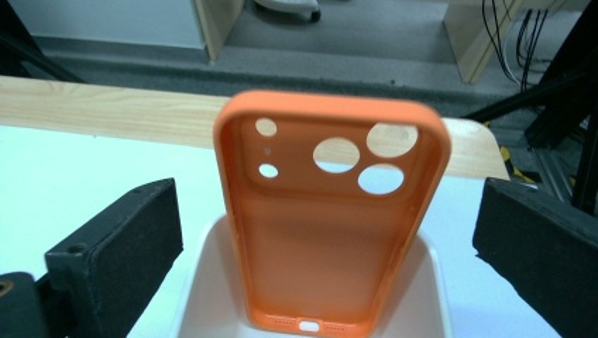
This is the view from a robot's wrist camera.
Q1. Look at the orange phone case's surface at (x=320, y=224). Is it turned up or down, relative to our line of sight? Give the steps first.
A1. Normal (right, down, forward): (-0.12, 0.63, -0.77)
Result: Down.

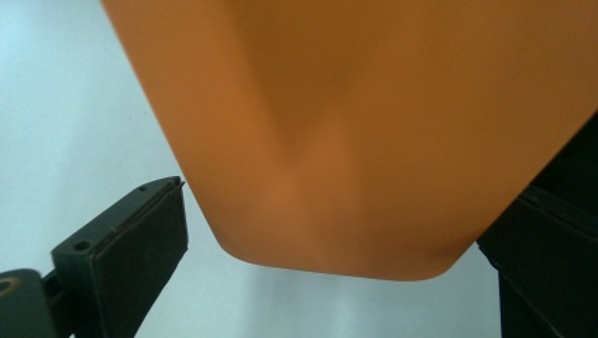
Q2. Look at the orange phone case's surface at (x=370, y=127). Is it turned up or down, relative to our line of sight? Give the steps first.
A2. Normal (right, down, forward): (-0.12, 0.75, -0.65)
Result: Down.

